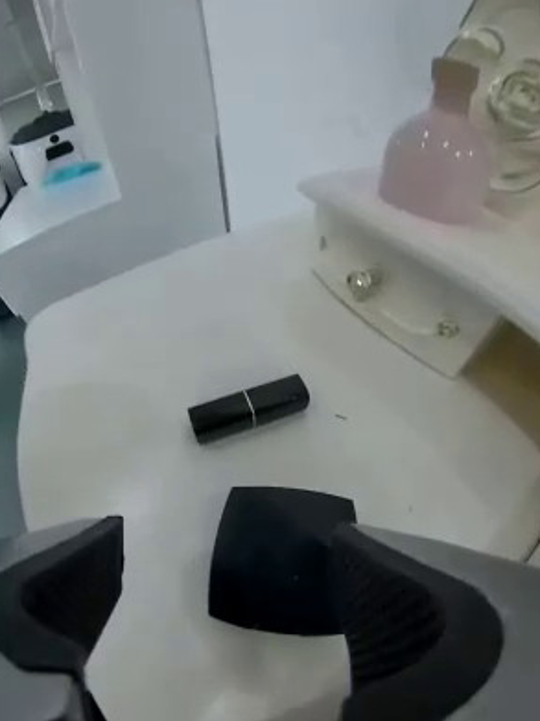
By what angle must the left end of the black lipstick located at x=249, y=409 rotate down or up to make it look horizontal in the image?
turn it 19 degrees up
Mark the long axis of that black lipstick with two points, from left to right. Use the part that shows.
x=191, y=428 and x=307, y=389
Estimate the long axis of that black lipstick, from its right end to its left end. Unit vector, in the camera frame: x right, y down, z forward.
(-0.92, 0.30, -0.26)
